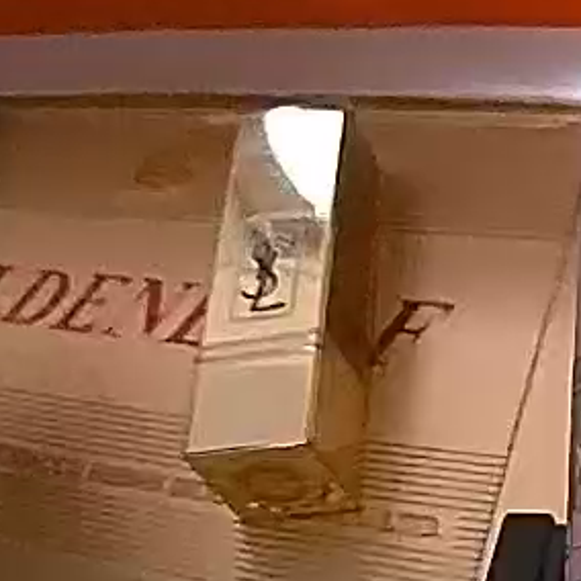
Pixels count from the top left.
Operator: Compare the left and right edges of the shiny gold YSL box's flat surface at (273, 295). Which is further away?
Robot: left
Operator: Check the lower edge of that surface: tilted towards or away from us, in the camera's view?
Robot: towards
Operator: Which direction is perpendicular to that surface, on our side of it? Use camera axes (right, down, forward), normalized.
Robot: [-0.37, -0.55, -0.75]
